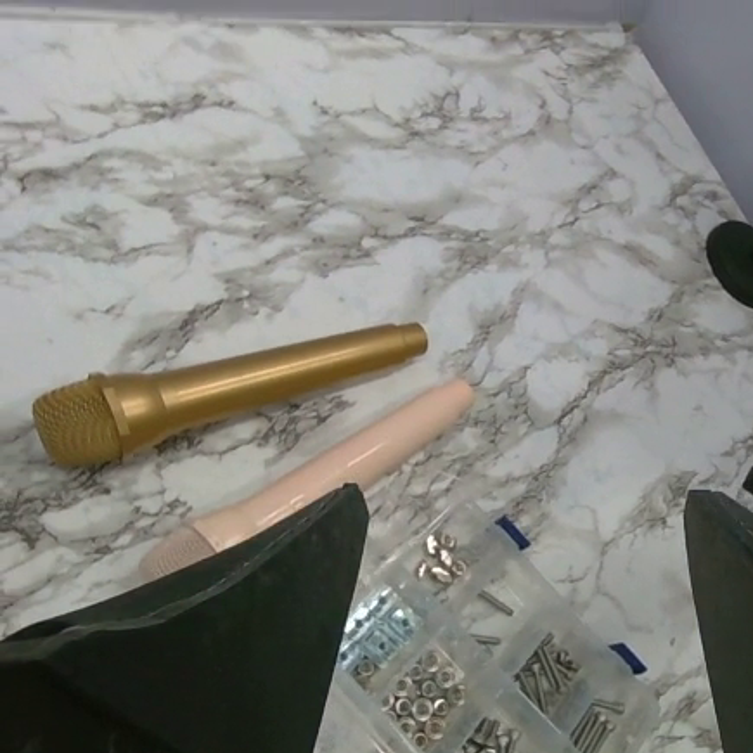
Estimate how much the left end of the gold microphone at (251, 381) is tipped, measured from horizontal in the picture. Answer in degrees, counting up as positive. -15
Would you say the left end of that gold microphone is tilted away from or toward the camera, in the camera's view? toward
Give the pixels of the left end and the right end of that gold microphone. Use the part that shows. (40, 438) and (425, 333)
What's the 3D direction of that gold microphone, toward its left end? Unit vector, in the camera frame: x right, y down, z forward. [-0.81, 0.26, -0.52]
